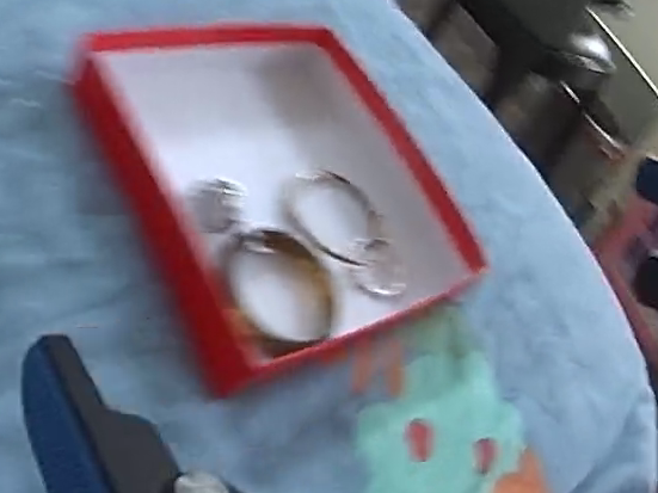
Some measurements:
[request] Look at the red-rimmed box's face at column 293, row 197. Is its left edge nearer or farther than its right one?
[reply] nearer
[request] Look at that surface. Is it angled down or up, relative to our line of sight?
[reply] up
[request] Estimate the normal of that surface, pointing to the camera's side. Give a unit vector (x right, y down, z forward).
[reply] [0.55, -0.54, -0.63]
